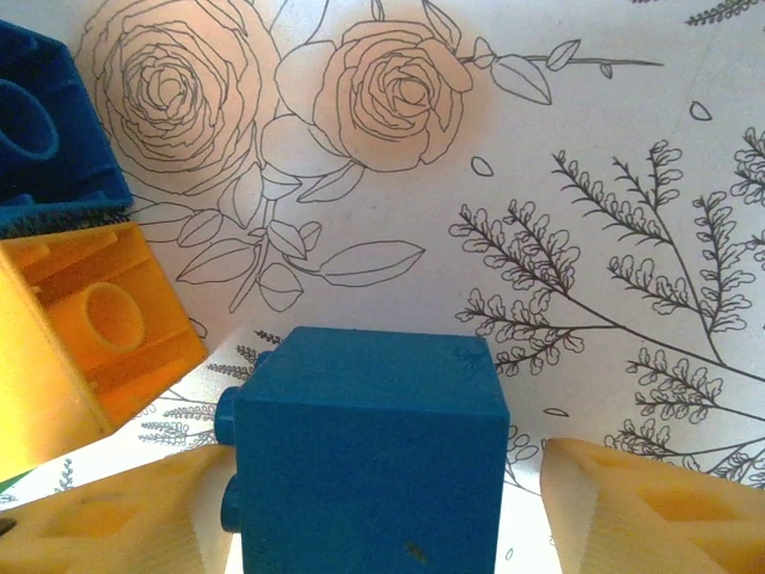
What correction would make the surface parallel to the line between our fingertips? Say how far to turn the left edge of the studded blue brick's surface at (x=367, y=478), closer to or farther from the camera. Turn it 4 deg closer to the camera
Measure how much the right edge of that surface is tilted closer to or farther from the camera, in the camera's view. 7 deg closer
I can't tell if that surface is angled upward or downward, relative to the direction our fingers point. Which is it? Up
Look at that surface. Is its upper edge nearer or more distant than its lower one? Nearer
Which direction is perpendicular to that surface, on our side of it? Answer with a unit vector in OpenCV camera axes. (-0.08, 0.22, -0.97)
